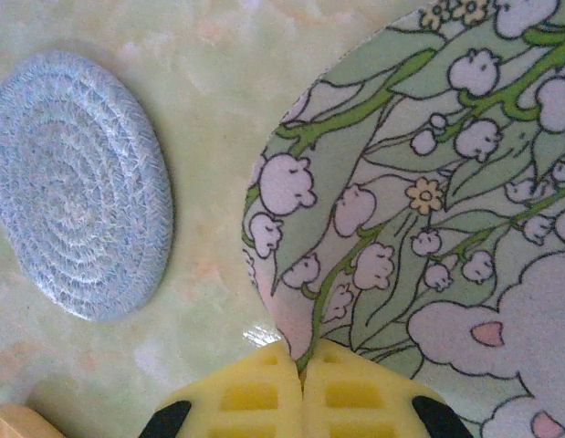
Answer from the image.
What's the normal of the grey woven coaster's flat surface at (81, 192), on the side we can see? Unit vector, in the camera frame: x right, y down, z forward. x=-0.47, y=0.18, z=-0.86
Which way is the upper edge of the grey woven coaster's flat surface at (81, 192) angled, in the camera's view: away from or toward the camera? Toward
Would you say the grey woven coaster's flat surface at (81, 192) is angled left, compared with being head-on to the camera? Yes
